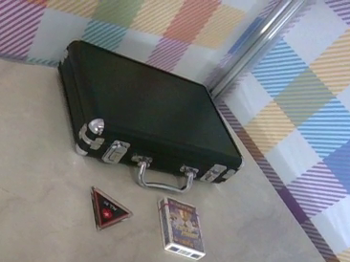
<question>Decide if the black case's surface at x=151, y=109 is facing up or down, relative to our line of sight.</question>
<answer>up</answer>
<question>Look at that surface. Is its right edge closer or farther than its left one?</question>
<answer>farther</answer>
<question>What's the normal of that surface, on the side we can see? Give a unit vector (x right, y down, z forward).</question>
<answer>(0.59, -0.67, -0.45)</answer>
